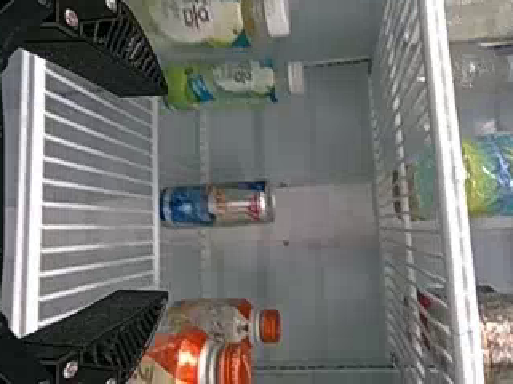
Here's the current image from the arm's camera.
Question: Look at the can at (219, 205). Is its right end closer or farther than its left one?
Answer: Closer

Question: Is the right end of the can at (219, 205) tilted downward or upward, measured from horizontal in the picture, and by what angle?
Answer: 3 degrees upward

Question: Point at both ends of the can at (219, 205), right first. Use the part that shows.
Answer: (274, 201) and (160, 208)

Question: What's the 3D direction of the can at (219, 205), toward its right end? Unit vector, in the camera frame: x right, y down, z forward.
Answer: x=0.97, y=-0.06, z=-0.23

